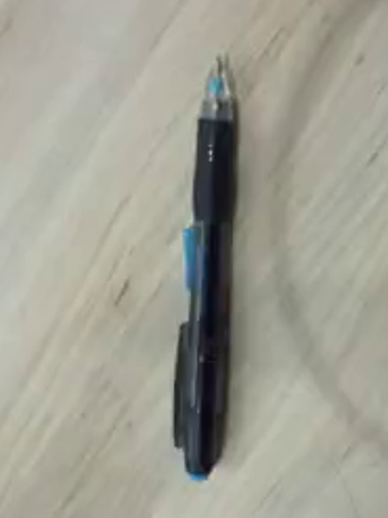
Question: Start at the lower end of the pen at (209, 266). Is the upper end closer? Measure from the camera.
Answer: yes

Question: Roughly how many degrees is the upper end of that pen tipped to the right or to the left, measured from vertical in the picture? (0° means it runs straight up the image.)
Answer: to the right by 4 degrees

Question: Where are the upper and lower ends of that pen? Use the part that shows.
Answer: (222, 57) and (195, 479)

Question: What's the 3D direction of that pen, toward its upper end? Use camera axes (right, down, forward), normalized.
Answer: (0.05, -0.98, -0.21)

